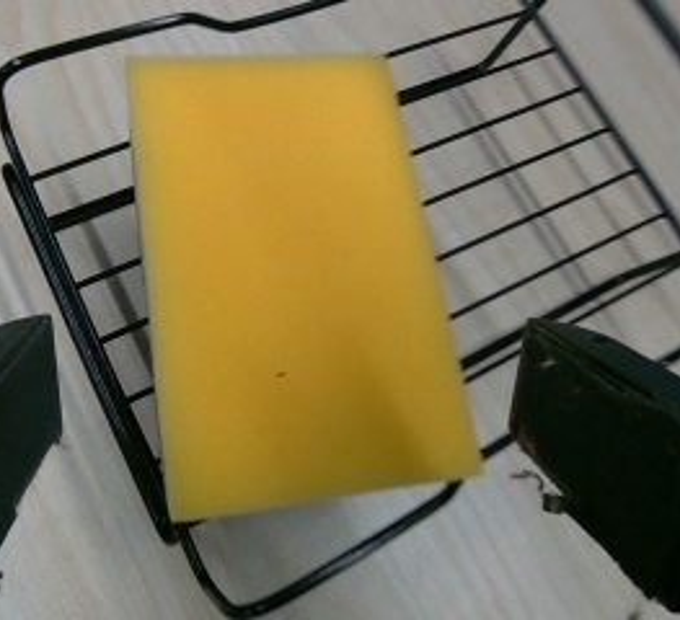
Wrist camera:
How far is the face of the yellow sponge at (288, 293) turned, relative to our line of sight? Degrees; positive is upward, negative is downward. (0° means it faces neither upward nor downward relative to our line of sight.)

18

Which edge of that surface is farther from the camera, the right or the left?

the right edge

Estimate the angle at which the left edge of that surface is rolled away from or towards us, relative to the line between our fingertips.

towards us by 7 deg

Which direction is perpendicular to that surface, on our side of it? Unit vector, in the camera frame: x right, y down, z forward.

[0.29, -0.28, -0.92]

